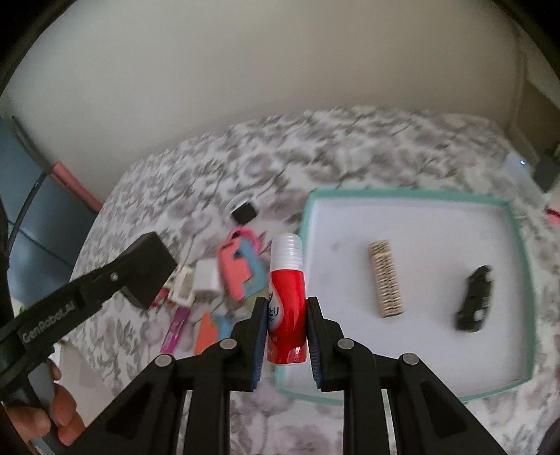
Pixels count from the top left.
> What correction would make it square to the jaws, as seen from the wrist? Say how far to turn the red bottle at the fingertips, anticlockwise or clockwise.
turn it 1° clockwise
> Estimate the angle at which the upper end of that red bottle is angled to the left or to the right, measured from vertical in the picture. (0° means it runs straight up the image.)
1° left
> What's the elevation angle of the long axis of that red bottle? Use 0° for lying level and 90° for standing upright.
8°
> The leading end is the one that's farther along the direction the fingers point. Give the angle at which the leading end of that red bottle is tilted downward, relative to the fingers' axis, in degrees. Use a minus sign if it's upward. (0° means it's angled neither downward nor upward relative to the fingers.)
-54
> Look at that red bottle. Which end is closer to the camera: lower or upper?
lower
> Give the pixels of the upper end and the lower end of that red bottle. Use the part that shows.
(286,233) and (288,364)
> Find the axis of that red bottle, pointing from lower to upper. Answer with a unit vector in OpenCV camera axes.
[0.00, -0.89, 0.45]
